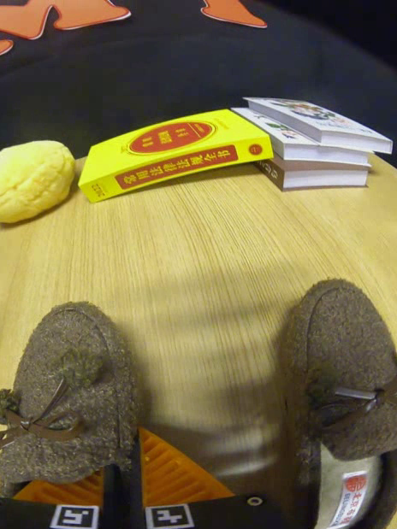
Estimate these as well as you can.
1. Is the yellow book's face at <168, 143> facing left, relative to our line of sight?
Yep
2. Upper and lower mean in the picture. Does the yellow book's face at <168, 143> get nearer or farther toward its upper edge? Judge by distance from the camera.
Farther
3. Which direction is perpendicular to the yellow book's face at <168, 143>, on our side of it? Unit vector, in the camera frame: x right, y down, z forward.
x=-0.22, y=-0.60, z=-0.77
